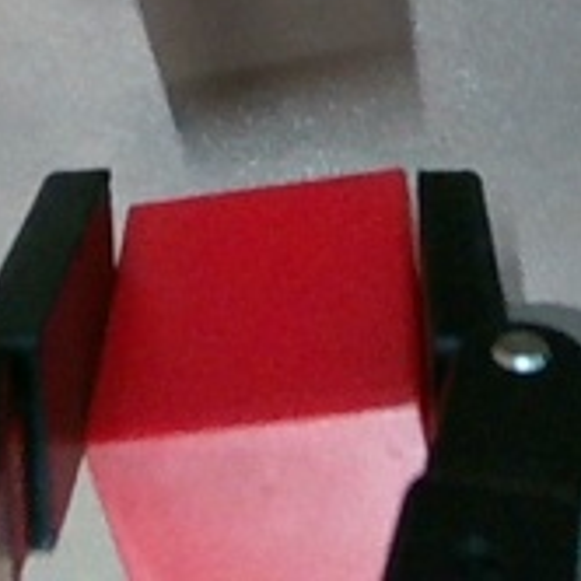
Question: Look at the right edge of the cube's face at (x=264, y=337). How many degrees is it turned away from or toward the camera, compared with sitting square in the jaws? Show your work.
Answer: Normal (right, down, forward): (-0.16, -0.69, -0.71)
Line between the fingertips: (1.00, -0.01, -0.04)
Result: Toward the camera by 7°

